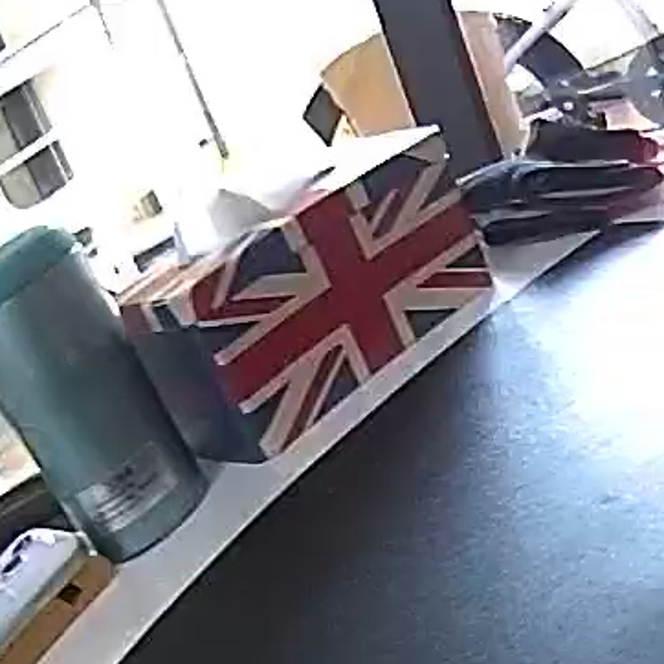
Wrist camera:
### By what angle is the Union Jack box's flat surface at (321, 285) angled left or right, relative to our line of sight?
33 deg right.

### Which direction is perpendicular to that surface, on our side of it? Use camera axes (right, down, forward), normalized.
x=0.55, y=0.02, z=-0.83

